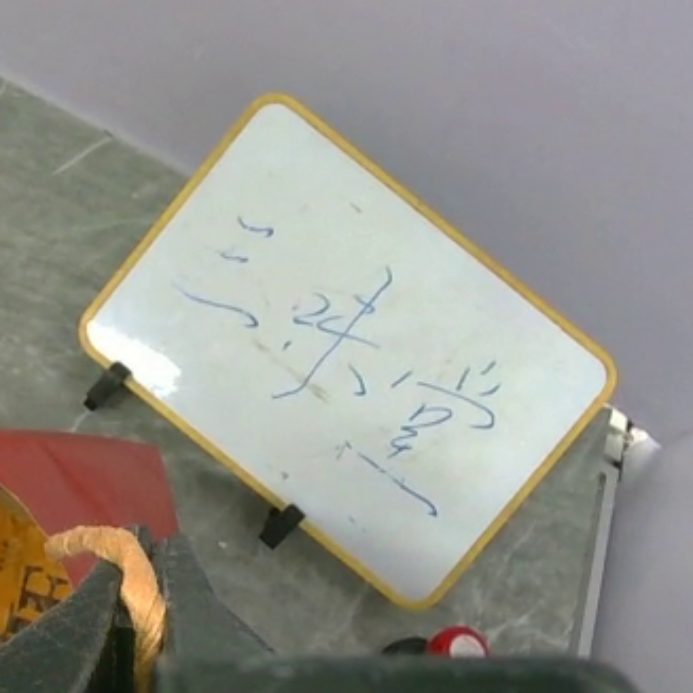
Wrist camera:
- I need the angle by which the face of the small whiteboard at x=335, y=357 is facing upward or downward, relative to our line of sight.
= Up by 3°
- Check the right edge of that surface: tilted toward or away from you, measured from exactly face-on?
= Away
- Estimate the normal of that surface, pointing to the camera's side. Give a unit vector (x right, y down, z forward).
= (0.16, -0.06, -0.99)
